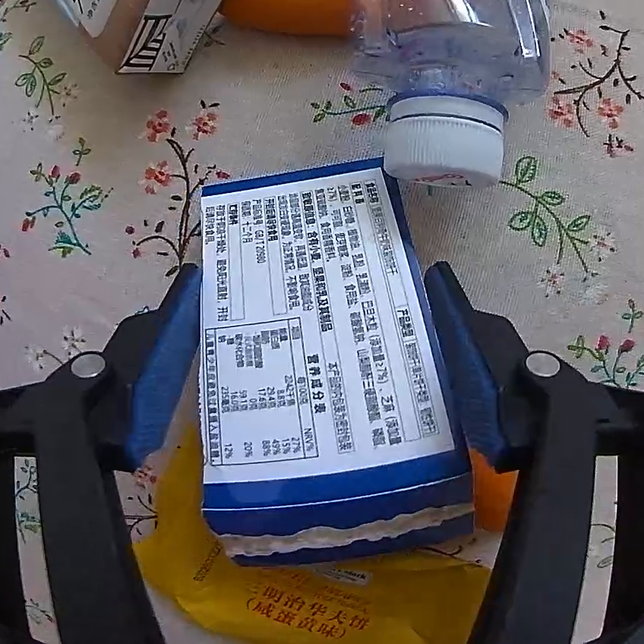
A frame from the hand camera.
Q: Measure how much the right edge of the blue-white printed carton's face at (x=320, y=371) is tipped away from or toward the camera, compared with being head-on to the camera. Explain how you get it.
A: Normal (right, down, forward): x=-0.13, y=-0.40, z=-0.90
Result: toward by 8°
